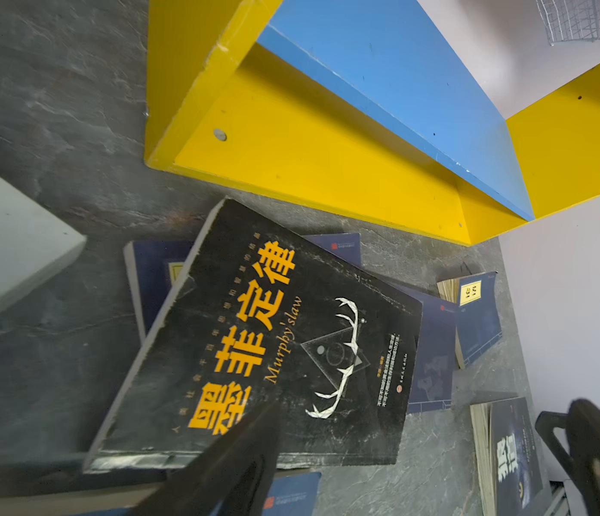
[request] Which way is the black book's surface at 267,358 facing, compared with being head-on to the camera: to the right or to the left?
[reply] To the right
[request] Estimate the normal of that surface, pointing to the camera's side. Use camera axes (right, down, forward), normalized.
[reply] (0.47, -0.19, -0.86)
